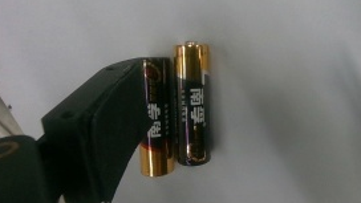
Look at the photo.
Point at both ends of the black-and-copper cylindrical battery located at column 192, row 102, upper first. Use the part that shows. column 191, row 41 and column 194, row 165
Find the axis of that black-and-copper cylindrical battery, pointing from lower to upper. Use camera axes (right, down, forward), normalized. x=-0.04, y=-0.99, z=-0.15
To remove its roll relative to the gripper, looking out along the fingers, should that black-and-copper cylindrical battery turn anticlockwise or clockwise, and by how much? Turn it 1° clockwise.
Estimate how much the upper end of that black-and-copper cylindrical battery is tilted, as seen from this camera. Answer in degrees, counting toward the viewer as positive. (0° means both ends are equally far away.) 9
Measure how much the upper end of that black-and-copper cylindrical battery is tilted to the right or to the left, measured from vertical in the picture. 2° left.
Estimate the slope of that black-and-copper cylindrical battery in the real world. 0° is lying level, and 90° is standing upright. 2°.
